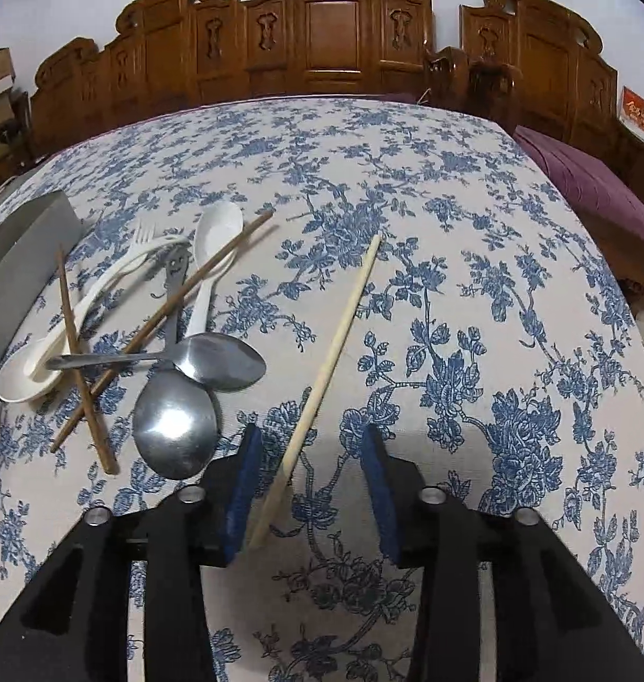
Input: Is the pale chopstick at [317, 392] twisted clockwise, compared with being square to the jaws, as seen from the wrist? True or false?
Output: True.
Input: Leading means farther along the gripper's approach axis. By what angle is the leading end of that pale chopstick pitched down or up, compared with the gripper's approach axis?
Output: 44° up.
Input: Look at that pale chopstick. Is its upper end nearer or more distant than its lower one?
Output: More distant.
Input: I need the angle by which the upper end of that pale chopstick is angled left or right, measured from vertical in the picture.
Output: 22° right.
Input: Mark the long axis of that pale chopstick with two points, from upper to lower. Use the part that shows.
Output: [379, 234] and [252, 548]
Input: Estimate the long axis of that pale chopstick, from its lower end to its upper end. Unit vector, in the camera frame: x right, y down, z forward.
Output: (0.34, -0.78, 0.53)
